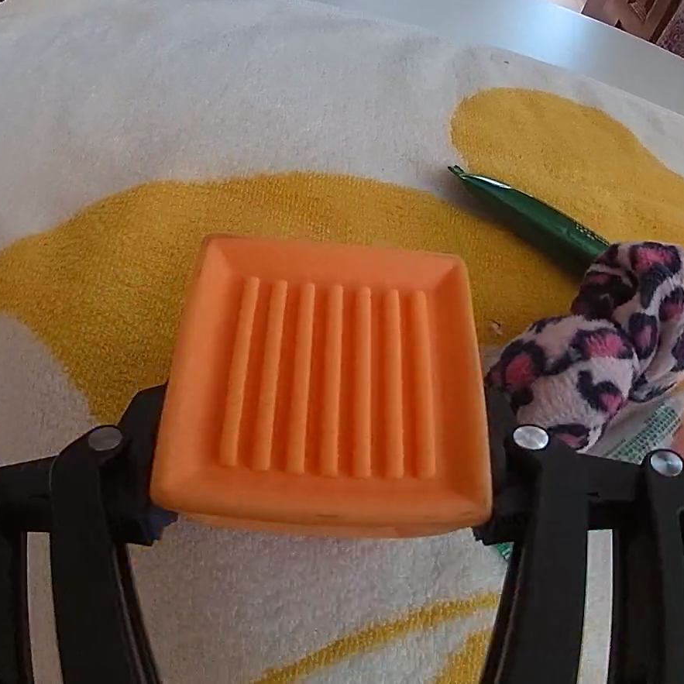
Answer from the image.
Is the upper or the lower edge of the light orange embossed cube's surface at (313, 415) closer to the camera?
The lower edge.
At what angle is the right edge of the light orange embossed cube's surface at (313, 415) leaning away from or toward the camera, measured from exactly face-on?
3° away from the camera.
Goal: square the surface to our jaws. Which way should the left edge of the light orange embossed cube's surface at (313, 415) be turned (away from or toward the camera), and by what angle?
Turn it 3° away from the camera.
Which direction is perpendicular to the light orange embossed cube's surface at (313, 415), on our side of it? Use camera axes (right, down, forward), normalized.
[0.11, -0.43, -0.90]
